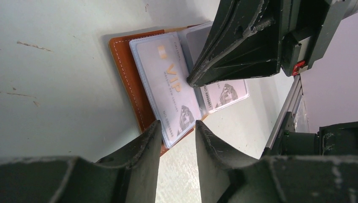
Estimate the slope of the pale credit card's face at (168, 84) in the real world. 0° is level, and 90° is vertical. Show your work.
Normal (right, down, forward): x=0.70, y=-0.05, z=-0.71
Up: x=0.71, y=-0.05, z=-0.70
Result: 1°
